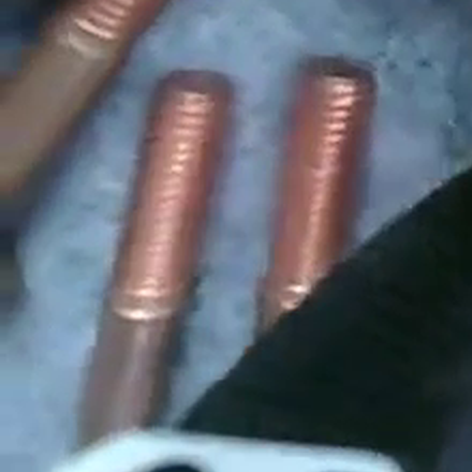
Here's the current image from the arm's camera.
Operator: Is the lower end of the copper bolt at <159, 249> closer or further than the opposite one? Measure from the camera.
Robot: Further
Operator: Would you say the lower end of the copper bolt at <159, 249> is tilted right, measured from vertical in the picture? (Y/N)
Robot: N
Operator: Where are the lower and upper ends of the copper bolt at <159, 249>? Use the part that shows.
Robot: <114, 446> and <203, 72>
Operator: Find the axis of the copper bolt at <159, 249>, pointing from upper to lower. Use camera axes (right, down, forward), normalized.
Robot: x=-0.17, y=0.88, z=0.44
